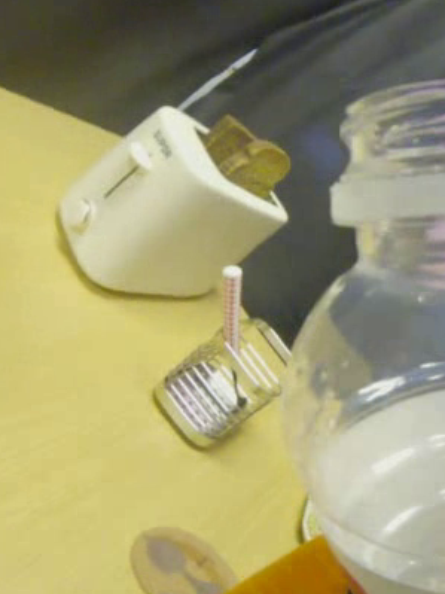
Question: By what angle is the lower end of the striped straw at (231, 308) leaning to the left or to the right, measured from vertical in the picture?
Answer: 1° to the left.

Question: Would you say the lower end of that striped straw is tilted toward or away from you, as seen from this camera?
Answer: Away from me.

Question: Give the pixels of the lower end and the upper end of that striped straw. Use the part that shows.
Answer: (231, 350) and (232, 265)

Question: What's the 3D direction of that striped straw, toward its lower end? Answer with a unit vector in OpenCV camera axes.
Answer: x=0.00, y=0.84, z=0.54

